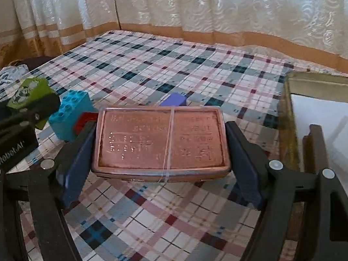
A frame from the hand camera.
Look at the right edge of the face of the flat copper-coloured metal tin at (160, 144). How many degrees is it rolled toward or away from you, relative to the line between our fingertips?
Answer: 0°
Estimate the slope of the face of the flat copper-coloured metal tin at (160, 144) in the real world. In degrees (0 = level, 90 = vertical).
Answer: 20°
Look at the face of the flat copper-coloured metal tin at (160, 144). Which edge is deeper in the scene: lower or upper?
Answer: Upper
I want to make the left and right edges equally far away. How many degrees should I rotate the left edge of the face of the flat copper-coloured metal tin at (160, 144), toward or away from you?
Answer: Turn it 1° away from me
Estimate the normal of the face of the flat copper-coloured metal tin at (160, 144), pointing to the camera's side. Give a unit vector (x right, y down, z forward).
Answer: (0.06, -0.42, -0.90)
